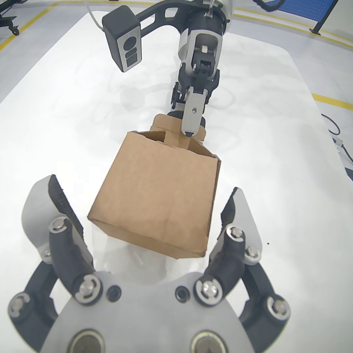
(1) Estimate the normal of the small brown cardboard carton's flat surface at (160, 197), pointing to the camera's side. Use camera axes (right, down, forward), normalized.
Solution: (0.23, -0.49, -0.84)
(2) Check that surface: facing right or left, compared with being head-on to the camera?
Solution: Right.
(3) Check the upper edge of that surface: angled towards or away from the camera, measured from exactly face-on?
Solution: Away.
